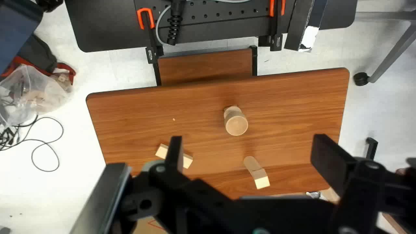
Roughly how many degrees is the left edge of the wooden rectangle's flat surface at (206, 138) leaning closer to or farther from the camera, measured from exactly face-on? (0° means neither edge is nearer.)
Closer by 3 degrees

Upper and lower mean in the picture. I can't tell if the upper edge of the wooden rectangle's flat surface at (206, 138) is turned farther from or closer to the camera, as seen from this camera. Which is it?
Closer

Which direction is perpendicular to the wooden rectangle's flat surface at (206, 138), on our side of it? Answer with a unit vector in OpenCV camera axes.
(0.05, 0.45, -0.89)

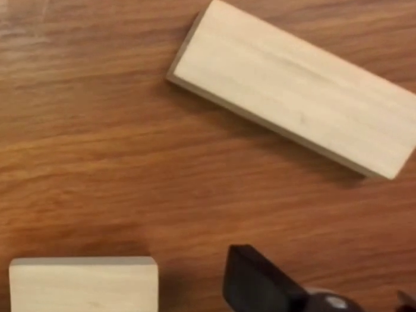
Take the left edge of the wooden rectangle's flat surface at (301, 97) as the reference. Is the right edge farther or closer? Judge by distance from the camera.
Farther

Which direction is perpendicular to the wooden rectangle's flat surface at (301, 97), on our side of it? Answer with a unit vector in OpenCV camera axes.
(0.27, 0.05, -0.96)

